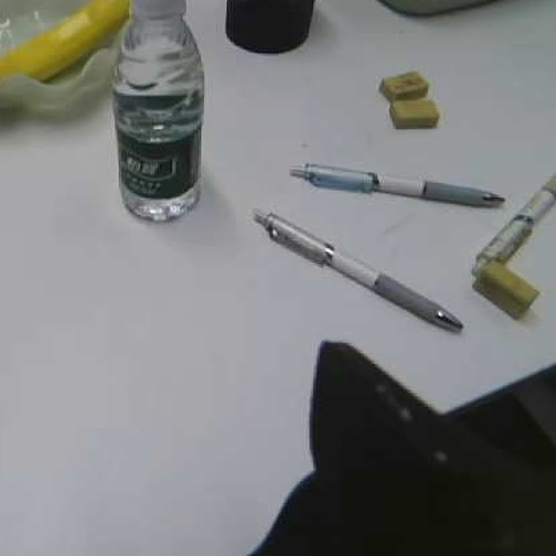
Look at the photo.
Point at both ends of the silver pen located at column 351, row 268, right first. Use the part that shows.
column 462, row 328 and column 252, row 215
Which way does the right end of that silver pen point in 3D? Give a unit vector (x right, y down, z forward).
(0.84, 0.49, -0.23)
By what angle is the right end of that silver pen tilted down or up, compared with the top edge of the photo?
28° down
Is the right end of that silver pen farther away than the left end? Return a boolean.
false
